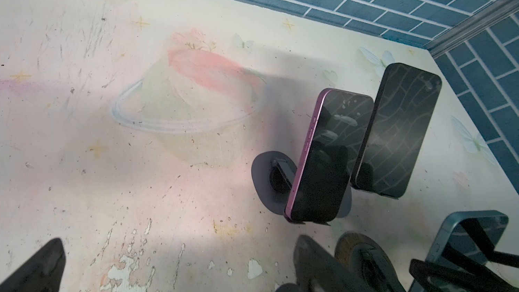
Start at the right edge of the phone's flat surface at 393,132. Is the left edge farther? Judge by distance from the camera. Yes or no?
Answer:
No
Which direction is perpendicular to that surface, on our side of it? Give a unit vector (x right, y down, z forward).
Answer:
x=0.41, y=0.23, z=-0.88
